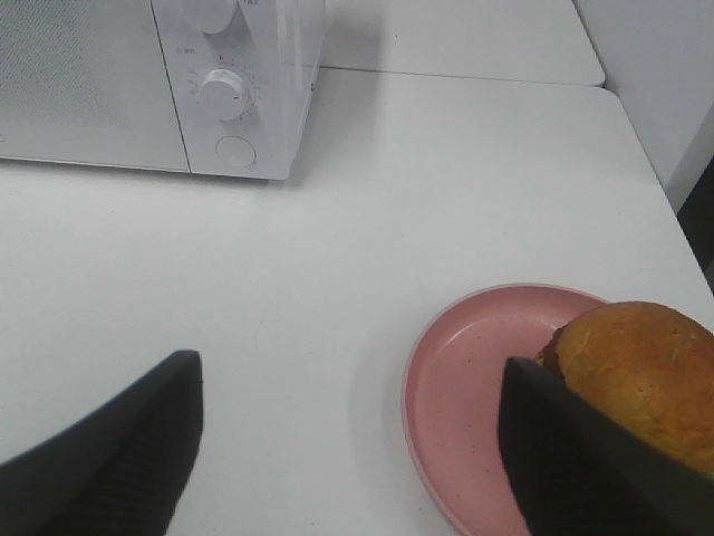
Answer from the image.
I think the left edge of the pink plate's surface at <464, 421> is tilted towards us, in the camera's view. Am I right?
yes
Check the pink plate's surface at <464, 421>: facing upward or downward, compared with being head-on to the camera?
up
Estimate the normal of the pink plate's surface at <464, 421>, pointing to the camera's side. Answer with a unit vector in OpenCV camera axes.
(0.09, -0.63, -0.77)
